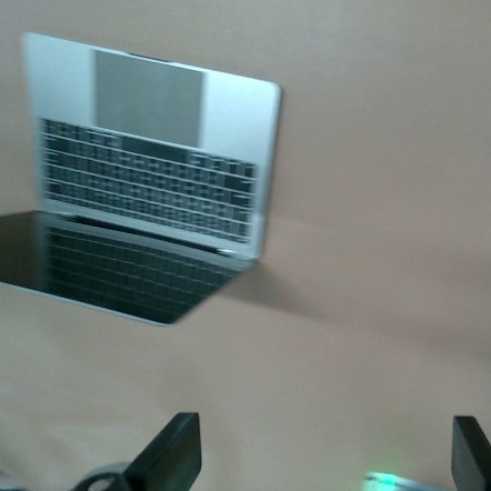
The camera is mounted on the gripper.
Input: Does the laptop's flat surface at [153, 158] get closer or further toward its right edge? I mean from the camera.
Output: closer
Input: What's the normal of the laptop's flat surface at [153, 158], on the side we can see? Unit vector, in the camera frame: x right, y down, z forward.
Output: (-0.37, 0.27, -0.89)
